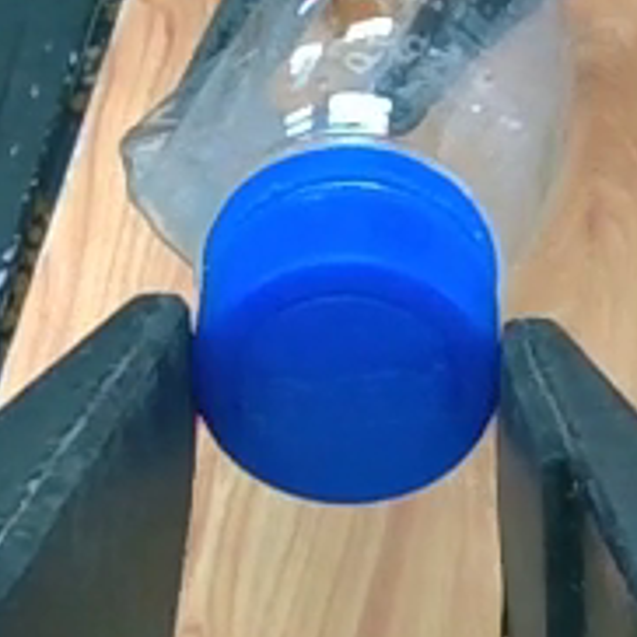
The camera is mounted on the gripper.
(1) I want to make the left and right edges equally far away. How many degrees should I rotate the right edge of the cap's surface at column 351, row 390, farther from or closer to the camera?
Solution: Turn it farther from the camera by 4 deg.
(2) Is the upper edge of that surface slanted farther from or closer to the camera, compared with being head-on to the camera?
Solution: Closer.
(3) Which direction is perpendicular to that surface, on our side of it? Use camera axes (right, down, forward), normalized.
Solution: (-0.08, 0.53, -0.84)
